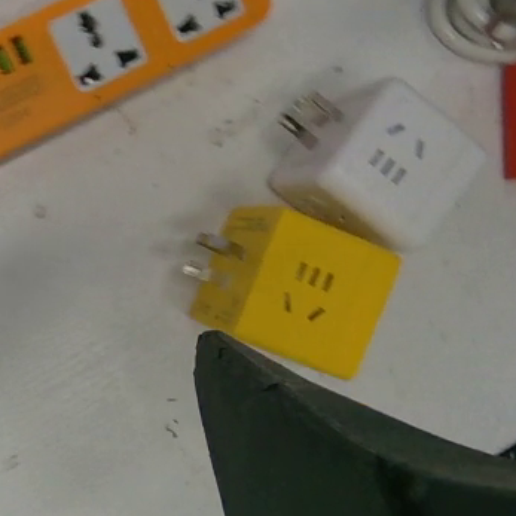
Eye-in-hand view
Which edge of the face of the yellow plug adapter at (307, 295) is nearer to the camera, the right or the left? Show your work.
Normal (right, down, forward): x=0.39, y=0.06, z=-0.92
Result: left

